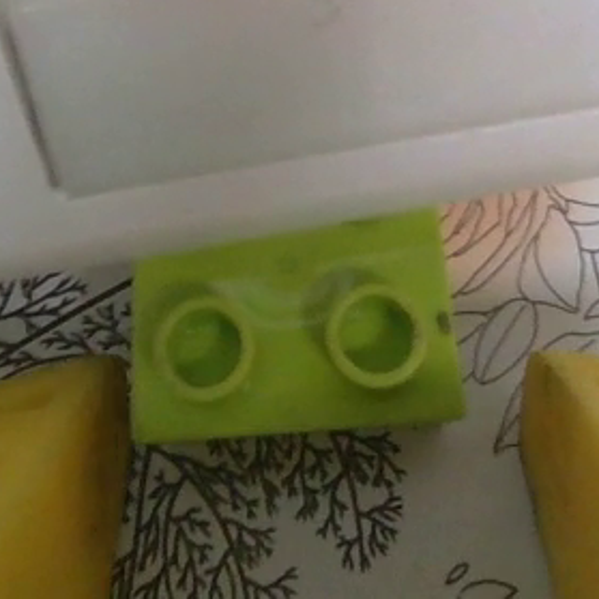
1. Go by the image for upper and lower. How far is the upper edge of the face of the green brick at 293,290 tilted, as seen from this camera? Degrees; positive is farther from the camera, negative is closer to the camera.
6
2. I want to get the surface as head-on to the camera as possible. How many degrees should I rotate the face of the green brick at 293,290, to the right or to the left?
turn it 2 degrees right
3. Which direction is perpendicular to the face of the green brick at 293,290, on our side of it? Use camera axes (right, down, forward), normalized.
(-0.03, -0.09, -1.00)
